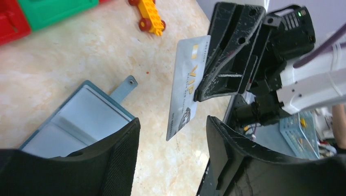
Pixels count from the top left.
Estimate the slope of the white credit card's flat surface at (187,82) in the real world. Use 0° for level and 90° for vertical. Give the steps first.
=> Normal (right, down, forward): x=0.82, y=0.32, z=-0.47
Up: x=0.66, y=-0.31, z=-0.68
Result: 40°
